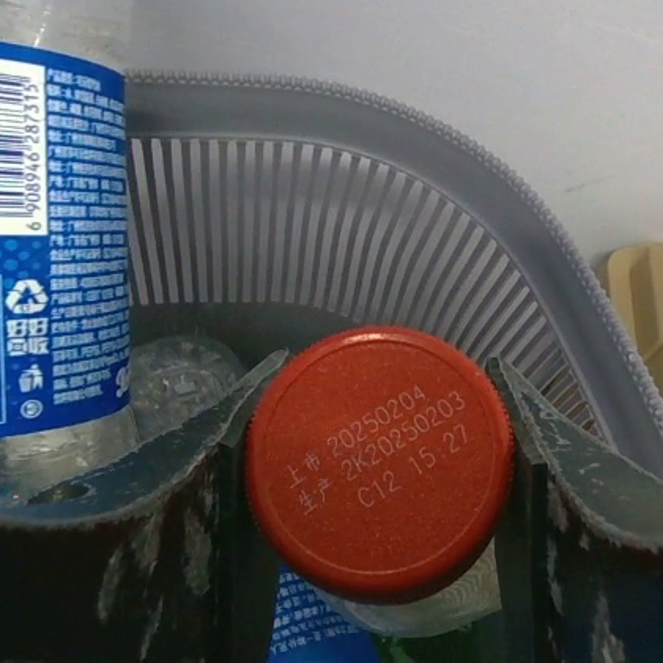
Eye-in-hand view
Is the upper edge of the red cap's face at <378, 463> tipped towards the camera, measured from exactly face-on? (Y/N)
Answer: N
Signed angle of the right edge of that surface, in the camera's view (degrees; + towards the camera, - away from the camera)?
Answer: 6
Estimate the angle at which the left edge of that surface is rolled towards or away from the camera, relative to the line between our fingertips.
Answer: 3 deg away
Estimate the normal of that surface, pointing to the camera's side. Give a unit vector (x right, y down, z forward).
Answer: x=-0.17, y=-0.37, z=-0.91
